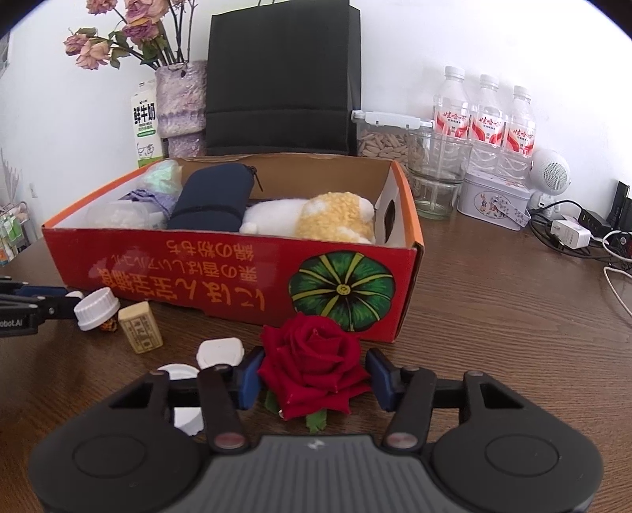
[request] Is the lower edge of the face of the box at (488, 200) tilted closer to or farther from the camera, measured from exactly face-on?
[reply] farther from the camera
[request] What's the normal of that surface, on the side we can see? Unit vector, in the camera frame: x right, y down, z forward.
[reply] [-0.45, 0.43, -0.78]
